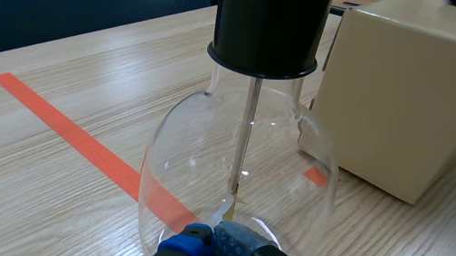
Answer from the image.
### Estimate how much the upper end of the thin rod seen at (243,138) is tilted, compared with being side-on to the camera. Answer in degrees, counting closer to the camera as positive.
2

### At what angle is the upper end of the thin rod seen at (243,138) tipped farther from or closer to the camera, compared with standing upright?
farther by 29 degrees

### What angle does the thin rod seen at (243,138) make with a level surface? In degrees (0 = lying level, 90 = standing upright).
61 degrees

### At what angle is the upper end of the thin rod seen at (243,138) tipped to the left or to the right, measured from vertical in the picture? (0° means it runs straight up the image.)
right by 13 degrees

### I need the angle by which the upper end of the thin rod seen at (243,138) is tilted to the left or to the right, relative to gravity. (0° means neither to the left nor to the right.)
right by 3 degrees

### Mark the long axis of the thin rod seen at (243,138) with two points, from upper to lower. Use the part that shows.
(257,77) and (231,194)

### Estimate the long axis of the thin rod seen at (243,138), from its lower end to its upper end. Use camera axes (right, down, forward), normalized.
x=0.20, y=-0.98, z=-0.02

